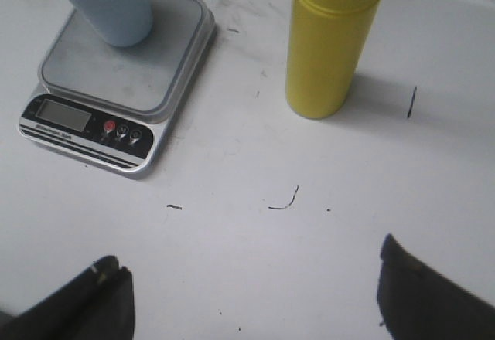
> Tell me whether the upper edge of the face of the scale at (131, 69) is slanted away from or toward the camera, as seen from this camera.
away
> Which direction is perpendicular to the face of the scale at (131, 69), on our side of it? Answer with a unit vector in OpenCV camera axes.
x=-0.05, y=-0.34, z=-0.94
